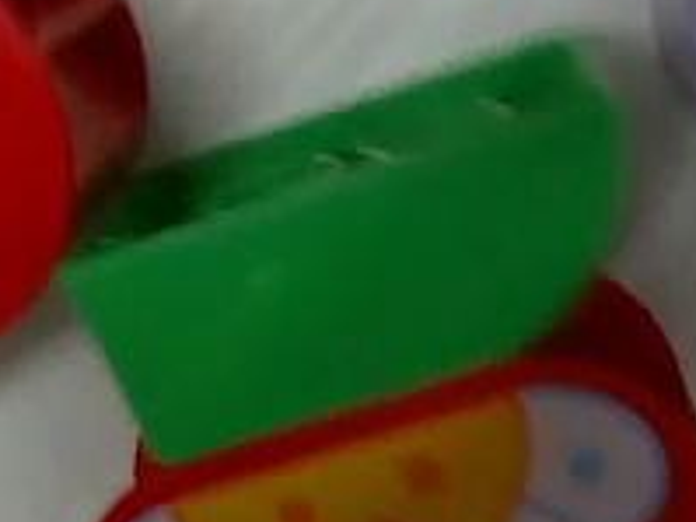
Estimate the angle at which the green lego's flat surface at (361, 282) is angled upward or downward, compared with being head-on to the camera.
downward by 18 degrees
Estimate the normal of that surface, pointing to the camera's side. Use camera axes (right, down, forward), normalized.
x=-0.10, y=0.29, z=-0.95
